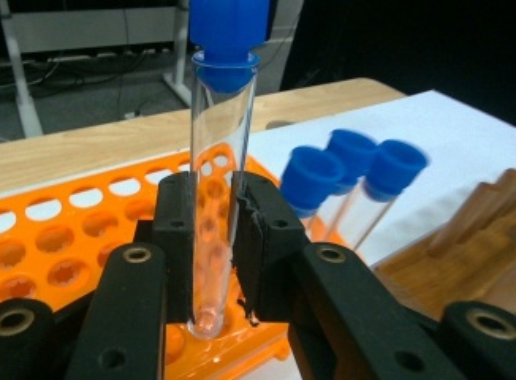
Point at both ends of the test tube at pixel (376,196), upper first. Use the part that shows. (411,145) and (342,243)
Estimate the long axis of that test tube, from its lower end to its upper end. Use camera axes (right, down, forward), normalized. x=0.21, y=-0.67, z=-0.71
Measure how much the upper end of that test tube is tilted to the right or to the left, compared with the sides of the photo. Right by 35 deg
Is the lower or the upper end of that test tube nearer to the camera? Upper
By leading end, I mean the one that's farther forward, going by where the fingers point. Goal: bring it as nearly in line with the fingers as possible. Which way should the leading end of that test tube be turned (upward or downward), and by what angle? Turn it up by 60 deg
